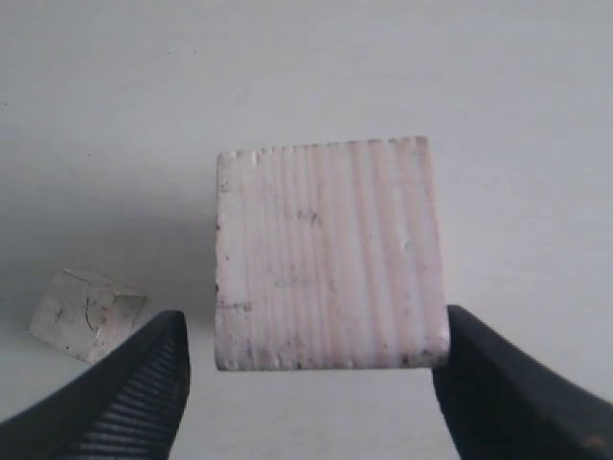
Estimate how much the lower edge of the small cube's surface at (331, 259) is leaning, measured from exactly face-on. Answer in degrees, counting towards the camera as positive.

6

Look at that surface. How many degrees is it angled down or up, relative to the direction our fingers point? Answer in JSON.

{"direction": "up", "degrees": 32}

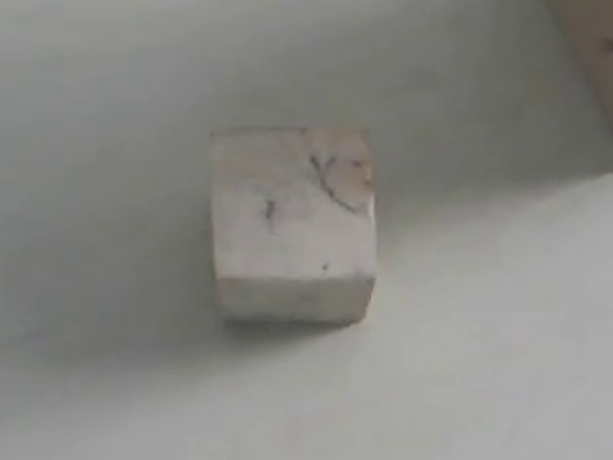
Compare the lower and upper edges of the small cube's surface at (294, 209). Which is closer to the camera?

the lower edge

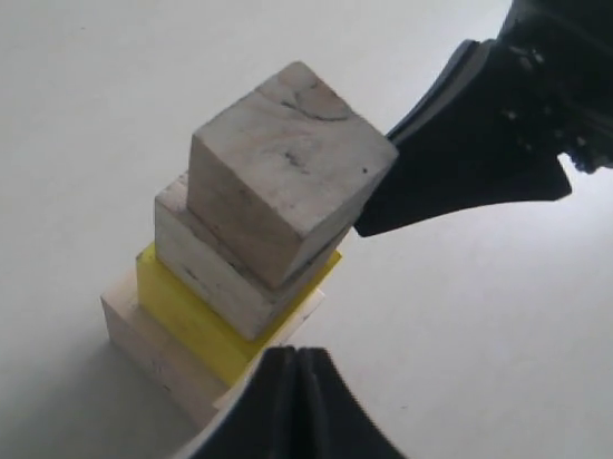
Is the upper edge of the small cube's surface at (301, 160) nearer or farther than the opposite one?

farther

